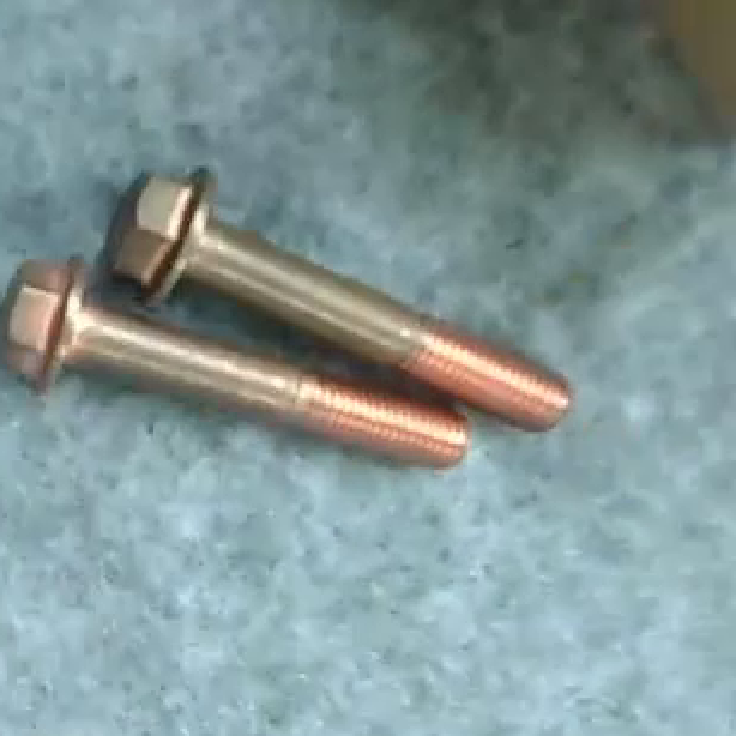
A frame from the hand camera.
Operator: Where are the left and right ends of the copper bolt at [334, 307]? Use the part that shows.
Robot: [119, 209] and [565, 412]
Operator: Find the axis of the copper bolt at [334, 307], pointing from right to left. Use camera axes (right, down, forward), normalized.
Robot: (-0.81, -0.40, -0.44)
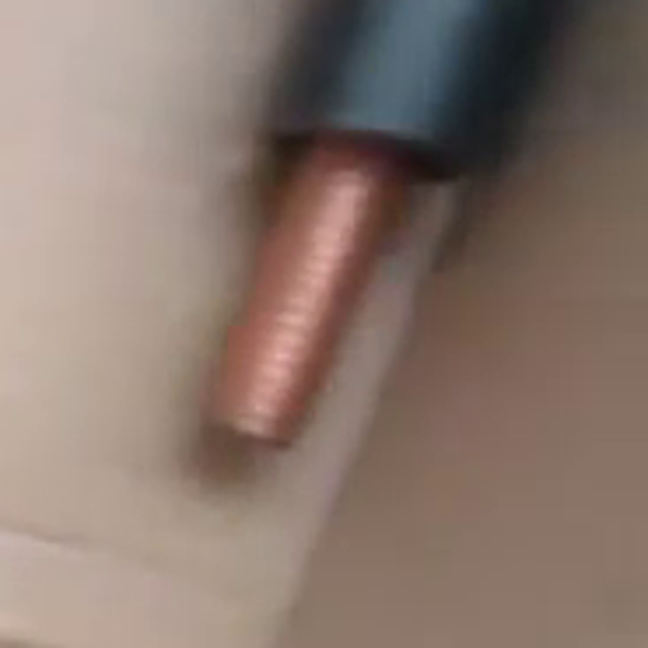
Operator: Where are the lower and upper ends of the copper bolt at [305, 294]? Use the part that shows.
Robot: [248, 440] and [365, 140]
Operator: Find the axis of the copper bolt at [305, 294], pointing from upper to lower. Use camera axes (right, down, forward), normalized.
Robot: (-0.31, 0.95, 0.00)
